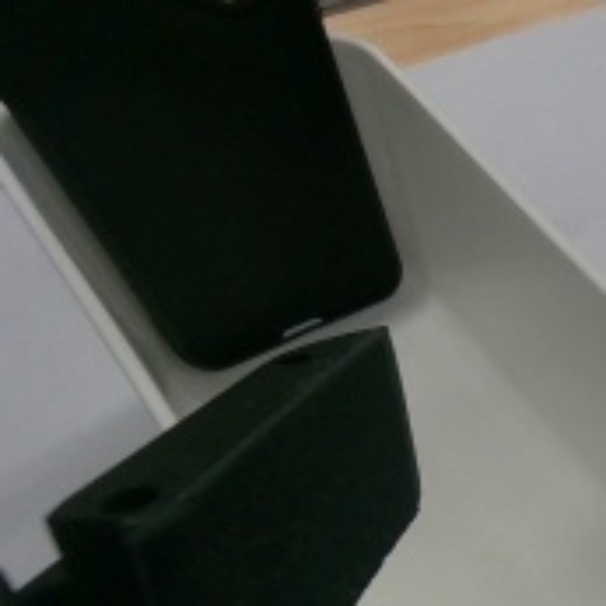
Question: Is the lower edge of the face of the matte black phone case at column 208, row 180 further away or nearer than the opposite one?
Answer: further away

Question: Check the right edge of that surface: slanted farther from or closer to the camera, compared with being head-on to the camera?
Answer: farther

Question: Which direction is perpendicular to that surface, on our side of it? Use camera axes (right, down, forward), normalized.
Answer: x=0.32, y=0.50, z=-0.80

